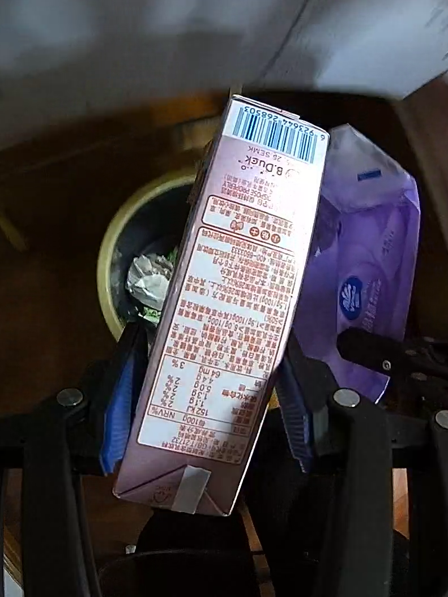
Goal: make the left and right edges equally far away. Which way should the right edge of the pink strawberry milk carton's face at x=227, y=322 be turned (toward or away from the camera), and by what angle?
Turn it toward the camera by 11 degrees.
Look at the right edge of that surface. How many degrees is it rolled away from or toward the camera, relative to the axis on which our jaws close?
Away by 7 degrees.
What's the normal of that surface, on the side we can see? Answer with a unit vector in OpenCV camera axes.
x=0.18, y=-0.04, z=-0.98
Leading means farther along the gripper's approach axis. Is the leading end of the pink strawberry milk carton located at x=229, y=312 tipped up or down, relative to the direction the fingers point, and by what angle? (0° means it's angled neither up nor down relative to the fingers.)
Up by 62 degrees.
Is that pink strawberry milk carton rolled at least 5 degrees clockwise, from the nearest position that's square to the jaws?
Yes.
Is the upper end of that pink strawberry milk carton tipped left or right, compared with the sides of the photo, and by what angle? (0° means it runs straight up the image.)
Right by 15 degrees.
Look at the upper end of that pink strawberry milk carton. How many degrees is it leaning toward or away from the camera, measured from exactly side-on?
Away by 4 degrees.
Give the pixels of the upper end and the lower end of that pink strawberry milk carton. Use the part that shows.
x=279, y=105 and x=168, y=514
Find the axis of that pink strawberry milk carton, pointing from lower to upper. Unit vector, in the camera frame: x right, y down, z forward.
x=0.26, y=-0.96, z=0.08
